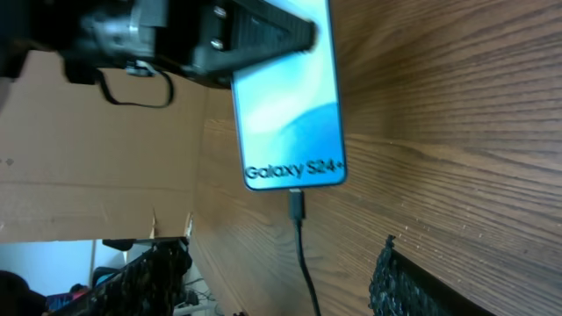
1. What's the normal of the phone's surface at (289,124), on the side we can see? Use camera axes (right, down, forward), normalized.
(-0.30, 0.04, -0.95)
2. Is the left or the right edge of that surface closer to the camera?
the right edge
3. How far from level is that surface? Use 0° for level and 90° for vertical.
40°
